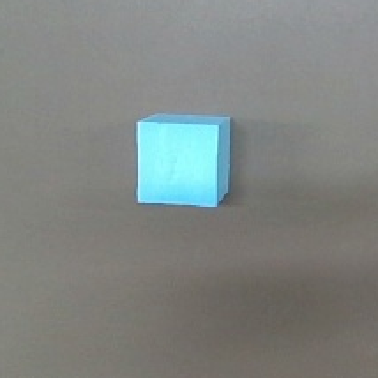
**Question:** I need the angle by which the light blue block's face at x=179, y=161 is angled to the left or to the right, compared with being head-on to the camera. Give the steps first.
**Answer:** Normal (right, down, forward): x=-0.21, y=0.28, z=-0.94
Result: 13 deg left

